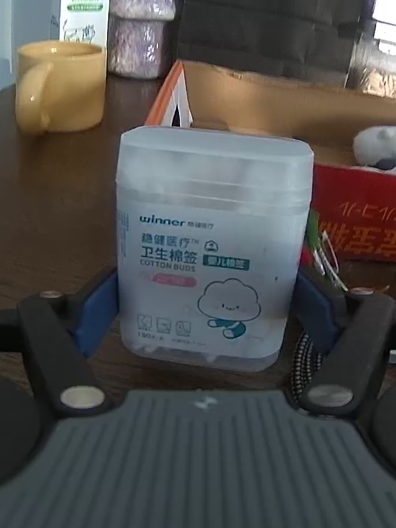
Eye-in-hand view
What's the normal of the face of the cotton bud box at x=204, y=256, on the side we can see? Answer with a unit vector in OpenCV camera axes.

[-0.14, 0.43, -0.89]

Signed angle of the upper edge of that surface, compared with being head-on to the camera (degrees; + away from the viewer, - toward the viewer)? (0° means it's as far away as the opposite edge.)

-25

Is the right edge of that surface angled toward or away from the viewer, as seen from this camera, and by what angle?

8° toward

